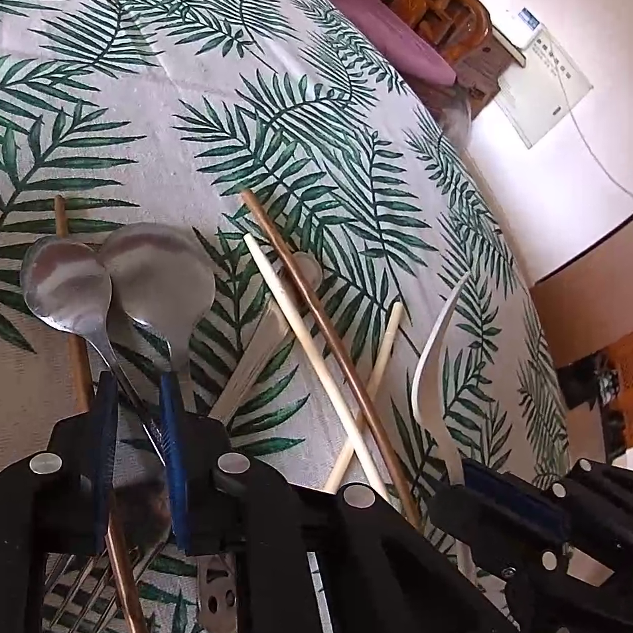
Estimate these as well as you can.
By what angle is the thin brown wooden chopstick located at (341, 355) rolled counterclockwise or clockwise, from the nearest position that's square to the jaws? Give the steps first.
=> Ends: upper (243, 191); lower (418, 528)
Axis, lower to upper (right, down, forward): x=-0.50, y=-0.86, z=0.05
Fingers: x=-0.41, y=-0.34, z=0.85
Result: counterclockwise by 30 degrees
